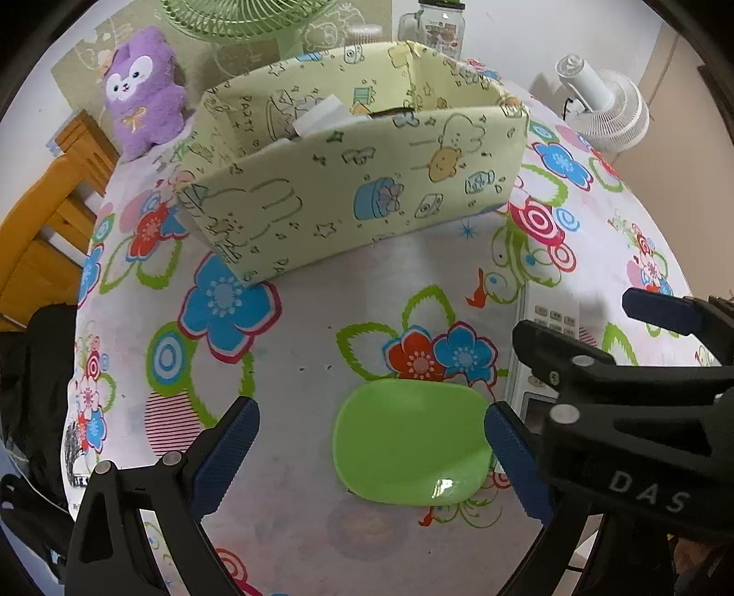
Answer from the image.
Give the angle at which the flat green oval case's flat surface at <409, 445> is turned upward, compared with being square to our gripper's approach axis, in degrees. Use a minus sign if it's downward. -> 35
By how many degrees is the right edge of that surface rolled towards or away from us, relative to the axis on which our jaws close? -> Towards by 3 degrees.
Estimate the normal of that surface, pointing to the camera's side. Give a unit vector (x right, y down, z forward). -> [-0.05, -0.40, -0.91]
